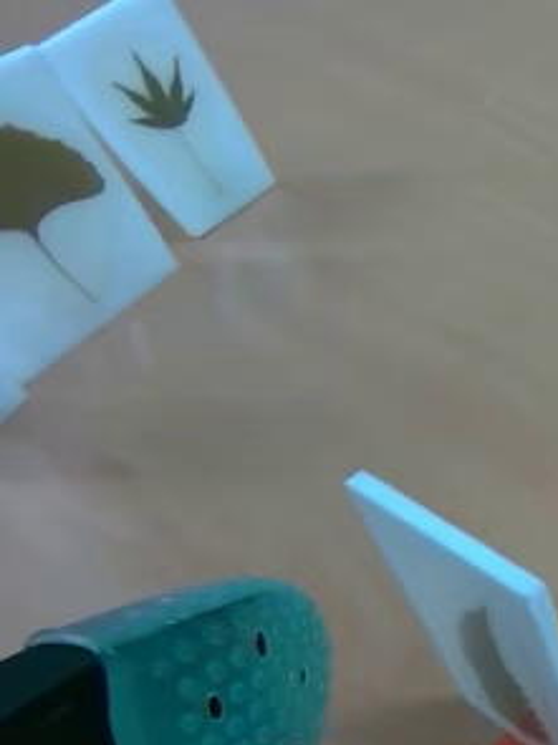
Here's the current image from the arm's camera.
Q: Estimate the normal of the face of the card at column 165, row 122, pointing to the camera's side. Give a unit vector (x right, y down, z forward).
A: (0.60, 0.31, -0.74)
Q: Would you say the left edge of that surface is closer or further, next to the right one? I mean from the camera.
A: Closer
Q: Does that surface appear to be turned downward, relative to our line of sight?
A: Yes
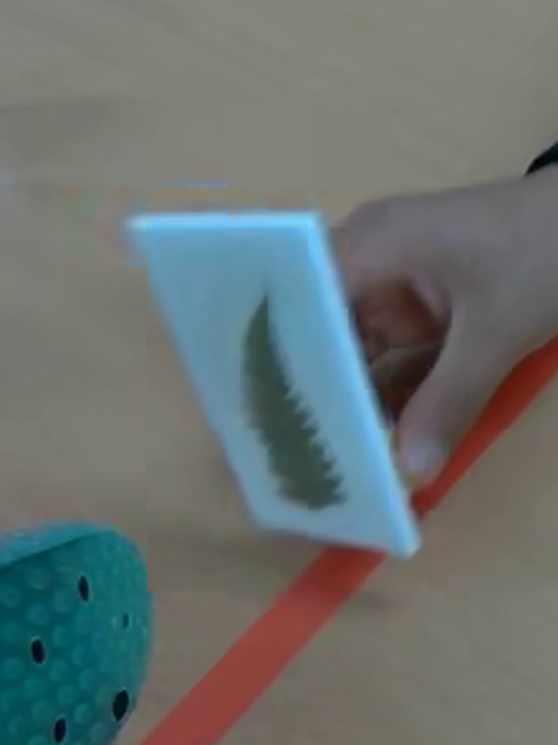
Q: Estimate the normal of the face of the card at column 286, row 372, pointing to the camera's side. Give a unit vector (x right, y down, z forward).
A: (-0.53, 0.49, -0.69)
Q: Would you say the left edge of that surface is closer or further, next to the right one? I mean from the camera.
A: Further
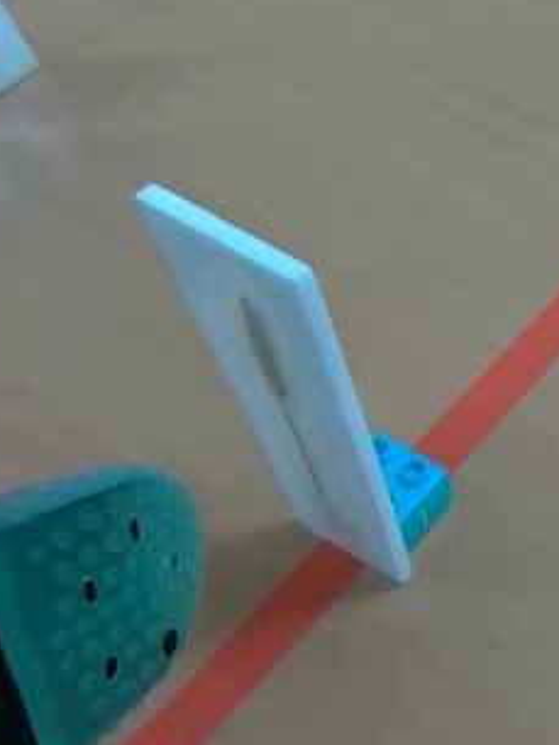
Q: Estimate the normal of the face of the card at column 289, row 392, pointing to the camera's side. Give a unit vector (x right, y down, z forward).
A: (-0.67, 0.65, -0.36)
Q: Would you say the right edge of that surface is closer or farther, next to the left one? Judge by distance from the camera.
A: Closer
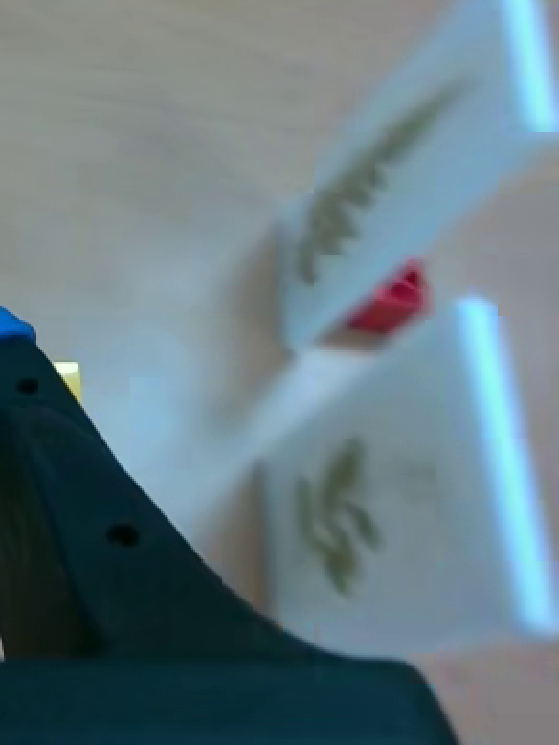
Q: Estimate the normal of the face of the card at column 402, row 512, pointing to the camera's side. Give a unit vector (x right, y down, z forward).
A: (-0.91, -0.12, -0.41)
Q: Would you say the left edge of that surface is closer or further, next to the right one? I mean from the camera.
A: Further
